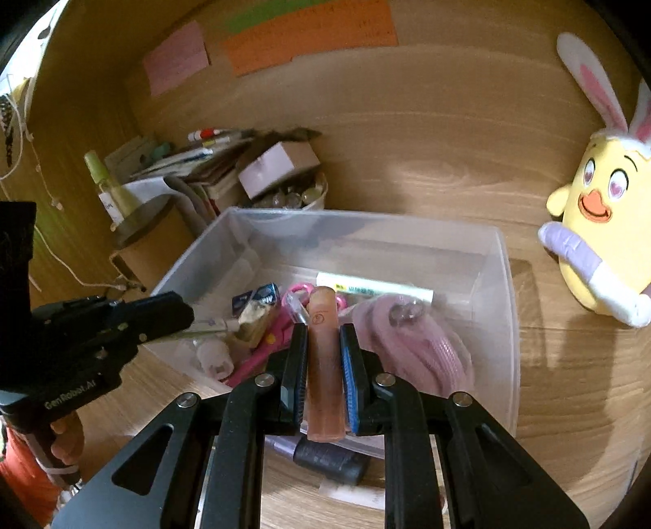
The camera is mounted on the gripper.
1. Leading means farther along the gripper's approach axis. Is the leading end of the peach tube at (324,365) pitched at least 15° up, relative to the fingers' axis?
yes
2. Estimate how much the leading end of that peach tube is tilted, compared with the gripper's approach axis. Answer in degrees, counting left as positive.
1
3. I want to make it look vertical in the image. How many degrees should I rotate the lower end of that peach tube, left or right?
turn it 1° left
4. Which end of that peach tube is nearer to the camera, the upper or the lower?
lower
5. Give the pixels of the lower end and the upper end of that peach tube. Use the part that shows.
(325,442) and (322,286)
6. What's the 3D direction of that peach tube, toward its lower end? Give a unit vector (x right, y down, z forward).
x=0.02, y=0.76, z=-0.65
